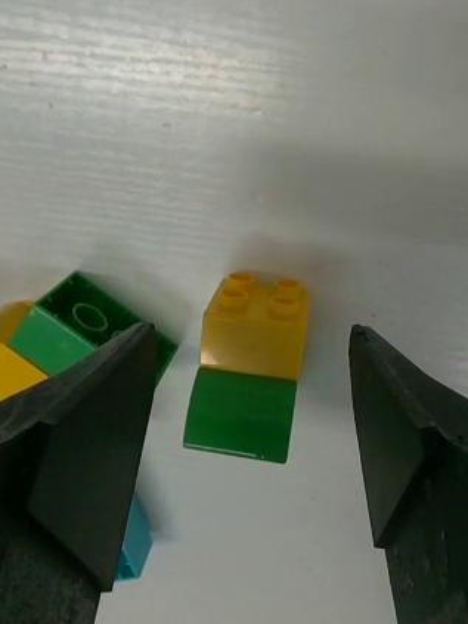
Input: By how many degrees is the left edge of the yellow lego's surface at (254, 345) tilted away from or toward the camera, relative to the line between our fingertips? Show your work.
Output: Normal (right, down, forward): [-0.14, 0.33, -0.93]
Line between the fingertips: [1.00, 0.01, -0.07]
Result: 4 deg away from the camera
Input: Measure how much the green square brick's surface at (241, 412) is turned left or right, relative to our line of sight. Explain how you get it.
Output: Normal (right, down, forward): [0.01, -0.42, -0.91]
Result: 1 deg right
